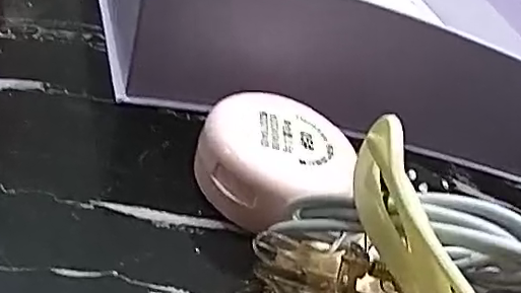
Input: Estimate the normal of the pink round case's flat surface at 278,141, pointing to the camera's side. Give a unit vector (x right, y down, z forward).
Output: (0.31, -0.75, -0.58)
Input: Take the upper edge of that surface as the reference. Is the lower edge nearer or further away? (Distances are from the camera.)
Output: nearer
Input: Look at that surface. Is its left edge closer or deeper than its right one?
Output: closer
